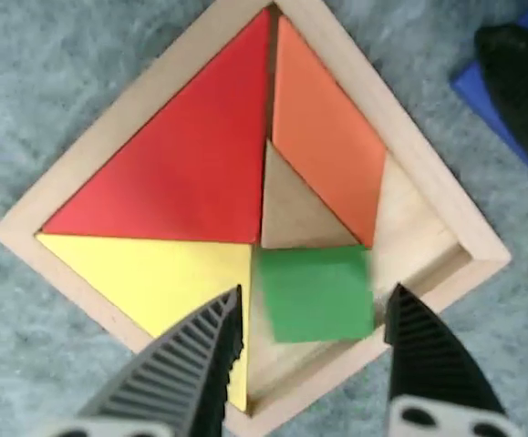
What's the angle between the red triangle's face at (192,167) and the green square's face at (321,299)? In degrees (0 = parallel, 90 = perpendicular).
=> 1 degree
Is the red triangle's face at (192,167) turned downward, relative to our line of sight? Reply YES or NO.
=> YES
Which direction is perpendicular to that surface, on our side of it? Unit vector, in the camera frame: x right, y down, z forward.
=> (-0.02, 0.43, -0.90)
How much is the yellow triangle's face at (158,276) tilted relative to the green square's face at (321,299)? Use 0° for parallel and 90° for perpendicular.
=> 1 degree
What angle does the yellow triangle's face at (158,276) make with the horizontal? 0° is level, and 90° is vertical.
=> 1 degree
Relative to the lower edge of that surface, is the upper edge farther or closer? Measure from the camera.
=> Closer
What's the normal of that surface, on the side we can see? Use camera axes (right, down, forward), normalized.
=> (-0.02, 0.43, -0.90)
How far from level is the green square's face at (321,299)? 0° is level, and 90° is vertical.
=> 1 degree
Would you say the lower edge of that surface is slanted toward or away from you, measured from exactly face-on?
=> Away
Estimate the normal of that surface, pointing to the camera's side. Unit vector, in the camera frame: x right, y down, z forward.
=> (-0.04, 0.43, -0.90)
